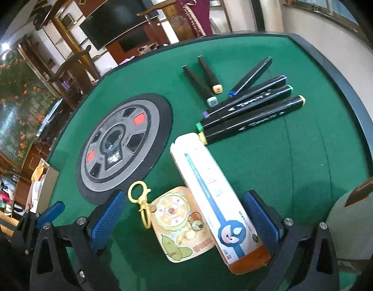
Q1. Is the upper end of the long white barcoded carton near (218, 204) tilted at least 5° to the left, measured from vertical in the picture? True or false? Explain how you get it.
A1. Ends: upper (181, 135); lower (253, 271)
Result: True

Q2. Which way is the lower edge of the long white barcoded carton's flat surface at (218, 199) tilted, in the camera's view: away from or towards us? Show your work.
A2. Normal (right, down, forward): [-0.34, -0.54, -0.77]
Result: Towards

